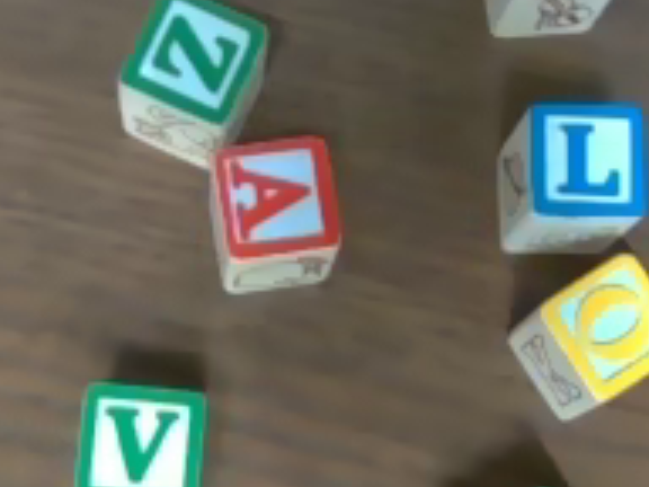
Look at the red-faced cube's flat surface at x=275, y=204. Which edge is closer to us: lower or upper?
the lower edge
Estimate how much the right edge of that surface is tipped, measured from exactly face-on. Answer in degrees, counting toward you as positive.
-4
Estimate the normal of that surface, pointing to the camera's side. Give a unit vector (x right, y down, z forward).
x=0.11, y=-0.31, z=-0.95
